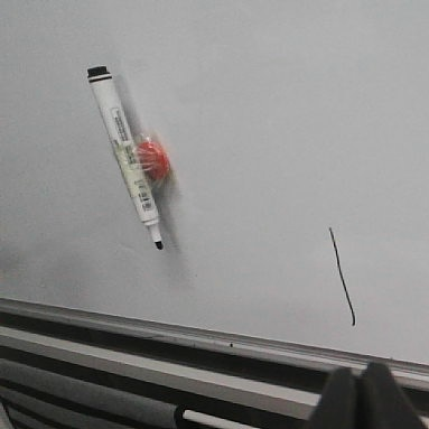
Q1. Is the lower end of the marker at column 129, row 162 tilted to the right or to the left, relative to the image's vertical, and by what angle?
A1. 19° right

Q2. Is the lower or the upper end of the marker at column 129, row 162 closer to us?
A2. Upper

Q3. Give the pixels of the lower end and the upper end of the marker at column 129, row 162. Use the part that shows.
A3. column 160, row 249 and column 96, row 66

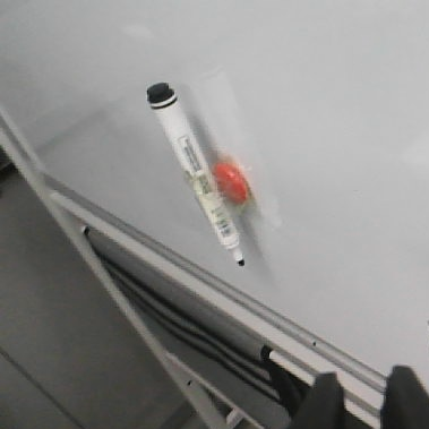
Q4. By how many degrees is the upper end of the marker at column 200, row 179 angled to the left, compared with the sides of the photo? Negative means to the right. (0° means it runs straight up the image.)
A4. 26

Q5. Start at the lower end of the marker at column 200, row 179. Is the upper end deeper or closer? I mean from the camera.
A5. Closer

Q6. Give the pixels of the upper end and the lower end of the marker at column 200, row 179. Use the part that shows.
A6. column 154, row 84 and column 242, row 265

